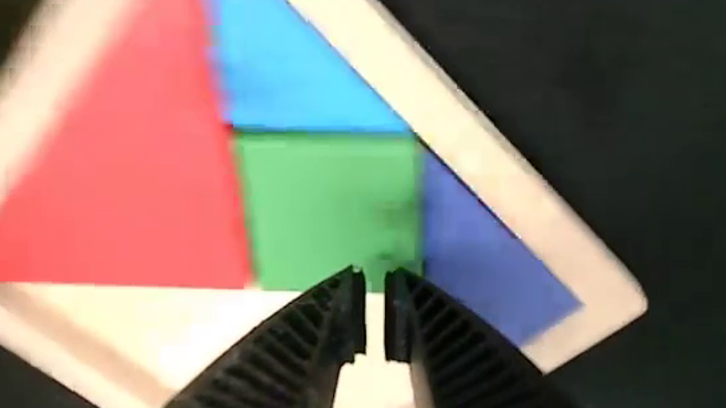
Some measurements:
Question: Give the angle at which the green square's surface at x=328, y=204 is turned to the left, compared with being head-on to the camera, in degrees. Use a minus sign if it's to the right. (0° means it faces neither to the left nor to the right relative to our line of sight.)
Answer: 9

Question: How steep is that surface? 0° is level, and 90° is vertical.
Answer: 2 degrees

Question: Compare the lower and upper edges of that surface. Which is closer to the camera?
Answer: upper

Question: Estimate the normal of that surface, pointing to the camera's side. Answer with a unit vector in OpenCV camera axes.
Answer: [-0.08, 0.50, -0.86]

